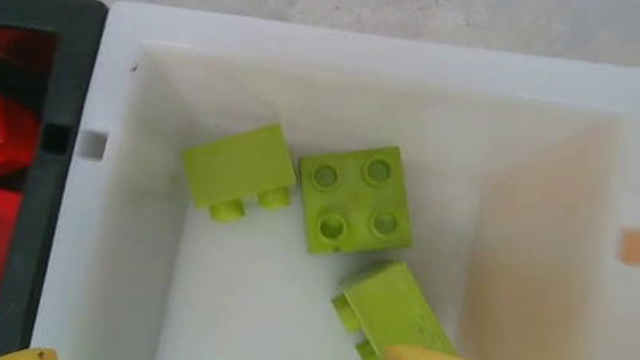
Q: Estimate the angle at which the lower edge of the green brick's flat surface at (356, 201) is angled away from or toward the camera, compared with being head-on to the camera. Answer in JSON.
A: {"direction": "toward", "degrees": 1}
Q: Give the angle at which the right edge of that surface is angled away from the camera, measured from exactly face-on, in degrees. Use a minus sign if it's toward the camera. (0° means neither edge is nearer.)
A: 4
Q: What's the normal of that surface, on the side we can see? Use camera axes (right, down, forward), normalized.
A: x=0.01, y=-0.06, z=-1.00
